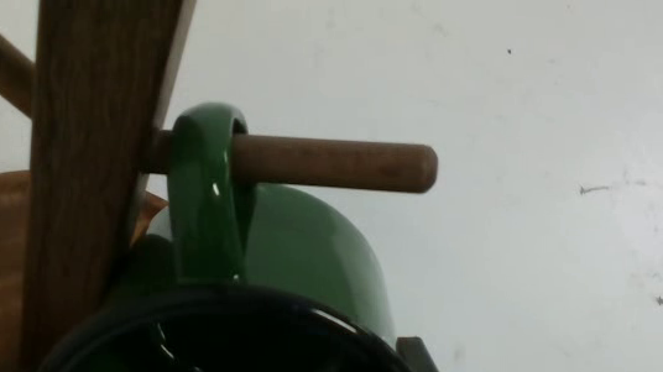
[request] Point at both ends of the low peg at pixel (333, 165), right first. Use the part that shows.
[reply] (437, 171) and (232, 158)
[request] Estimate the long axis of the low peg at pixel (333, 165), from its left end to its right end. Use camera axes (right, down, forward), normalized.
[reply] [0.99, 0.08, -0.14]
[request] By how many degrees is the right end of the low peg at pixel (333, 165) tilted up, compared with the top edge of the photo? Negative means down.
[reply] -4
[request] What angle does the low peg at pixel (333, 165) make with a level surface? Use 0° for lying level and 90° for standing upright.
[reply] 28°
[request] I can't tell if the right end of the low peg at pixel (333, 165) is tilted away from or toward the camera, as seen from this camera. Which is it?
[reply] toward
